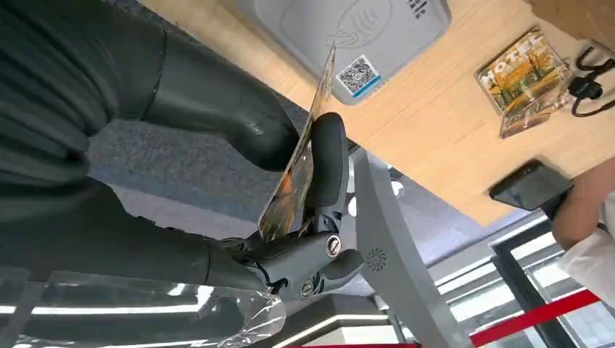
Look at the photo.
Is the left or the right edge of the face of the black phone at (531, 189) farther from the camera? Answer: The right edge.
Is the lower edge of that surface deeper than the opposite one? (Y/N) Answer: Y
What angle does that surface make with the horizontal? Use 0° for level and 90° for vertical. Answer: 2°.
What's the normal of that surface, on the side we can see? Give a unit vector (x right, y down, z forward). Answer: (0.28, 0.74, -0.62)
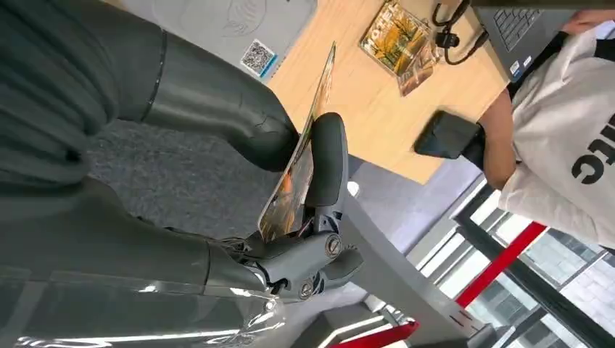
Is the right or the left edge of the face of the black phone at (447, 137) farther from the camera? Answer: The right edge.
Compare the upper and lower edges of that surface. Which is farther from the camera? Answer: The lower edge.
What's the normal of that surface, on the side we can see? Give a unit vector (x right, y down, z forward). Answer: (0.55, 0.57, -0.61)
